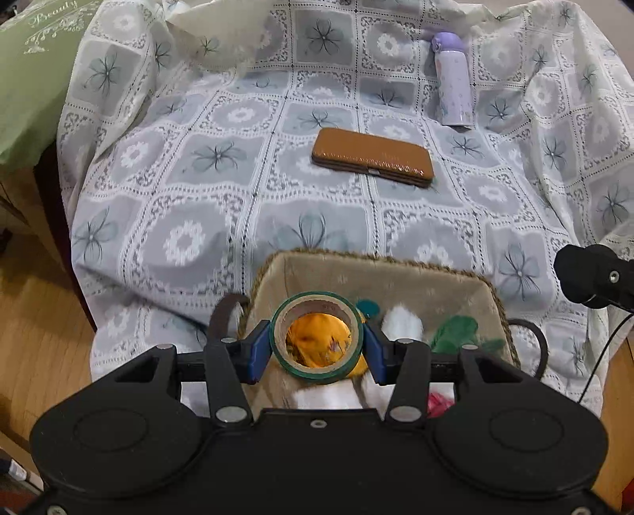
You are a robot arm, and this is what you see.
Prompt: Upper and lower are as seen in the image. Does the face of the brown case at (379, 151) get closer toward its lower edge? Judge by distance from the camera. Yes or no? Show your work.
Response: Normal (right, down, forward): x=0.07, y=-0.58, z=-0.81
Result: Yes

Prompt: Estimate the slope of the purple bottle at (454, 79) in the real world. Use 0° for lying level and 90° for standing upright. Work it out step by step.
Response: Ends: upper (445, 31); lower (459, 128)
Axis, lower to upper (right, down, forward): x=-0.13, y=-0.92, z=-0.37
Up: x=0.07, y=-0.53, z=-0.85
Result: 52°

